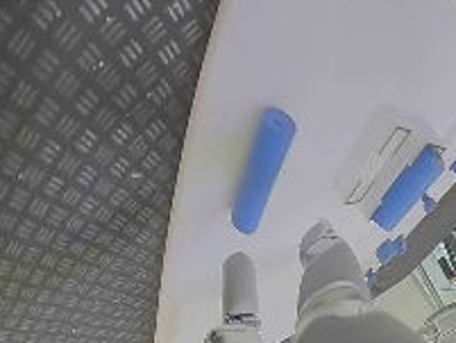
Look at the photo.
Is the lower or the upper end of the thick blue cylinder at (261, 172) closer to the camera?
Upper.

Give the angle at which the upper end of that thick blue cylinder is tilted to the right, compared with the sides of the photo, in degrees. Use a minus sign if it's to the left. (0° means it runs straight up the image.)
20

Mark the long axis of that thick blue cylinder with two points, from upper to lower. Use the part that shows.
(284, 112) and (240, 231)

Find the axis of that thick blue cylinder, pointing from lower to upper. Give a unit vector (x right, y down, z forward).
(0.27, -0.77, -0.58)

